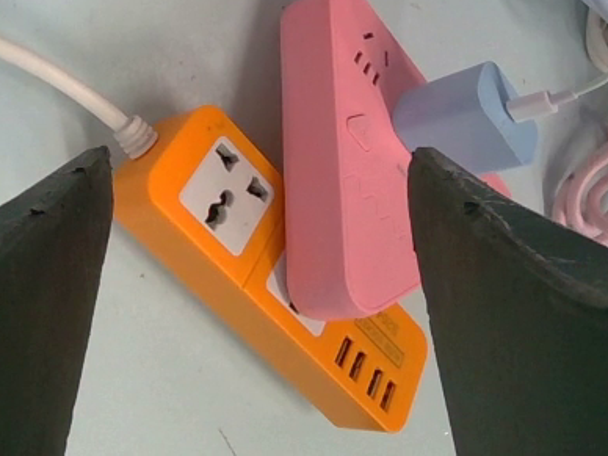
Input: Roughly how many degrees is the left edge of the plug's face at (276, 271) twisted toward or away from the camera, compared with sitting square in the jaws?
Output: 39 degrees toward
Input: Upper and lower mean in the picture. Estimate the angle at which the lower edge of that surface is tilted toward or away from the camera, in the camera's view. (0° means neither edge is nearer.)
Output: 1 degree toward
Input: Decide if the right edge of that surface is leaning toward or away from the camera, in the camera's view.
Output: Away
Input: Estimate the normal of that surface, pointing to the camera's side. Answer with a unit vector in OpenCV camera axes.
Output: x=0.66, y=-0.07, z=-0.75
